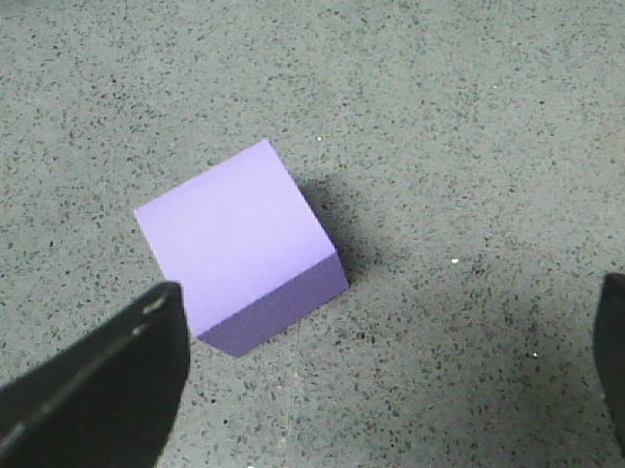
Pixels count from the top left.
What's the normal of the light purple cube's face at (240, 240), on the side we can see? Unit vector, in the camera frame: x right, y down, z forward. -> [-0.13, -0.30, -0.95]
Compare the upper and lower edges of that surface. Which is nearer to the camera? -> lower
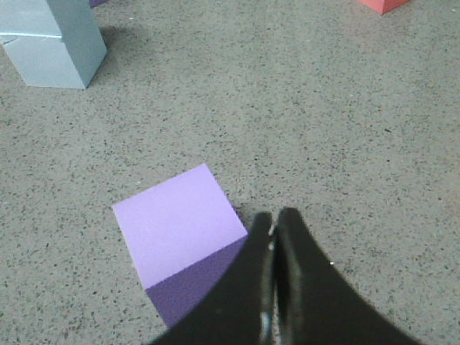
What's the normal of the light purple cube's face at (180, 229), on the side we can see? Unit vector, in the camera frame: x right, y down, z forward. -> [-0.09, -0.59, -0.80]
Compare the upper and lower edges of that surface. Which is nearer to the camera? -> lower
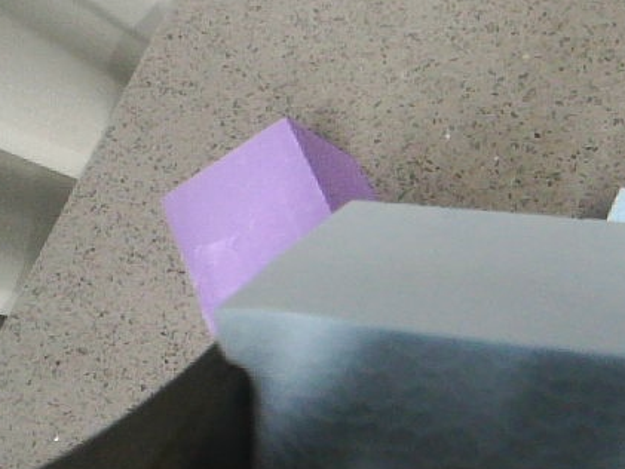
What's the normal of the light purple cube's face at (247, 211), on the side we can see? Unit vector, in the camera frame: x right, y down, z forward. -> [-0.46, -0.19, -0.87]
